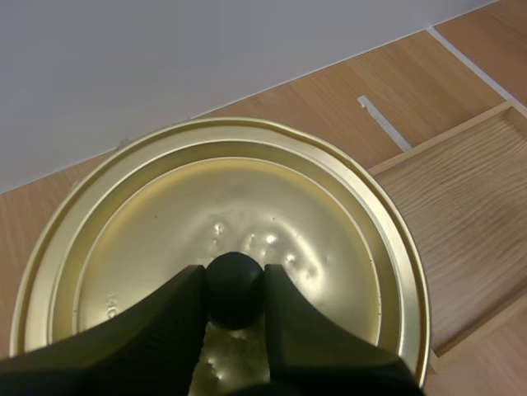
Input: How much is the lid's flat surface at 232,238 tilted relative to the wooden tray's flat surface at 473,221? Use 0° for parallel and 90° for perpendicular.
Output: 10°
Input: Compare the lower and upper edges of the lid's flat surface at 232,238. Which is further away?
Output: the upper edge
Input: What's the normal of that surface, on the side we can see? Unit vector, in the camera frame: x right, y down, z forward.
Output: [0.05, -0.28, -0.96]
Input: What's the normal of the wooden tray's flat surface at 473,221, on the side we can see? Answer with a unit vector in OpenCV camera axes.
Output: [0.04, -0.45, -0.89]
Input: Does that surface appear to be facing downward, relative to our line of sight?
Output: nope
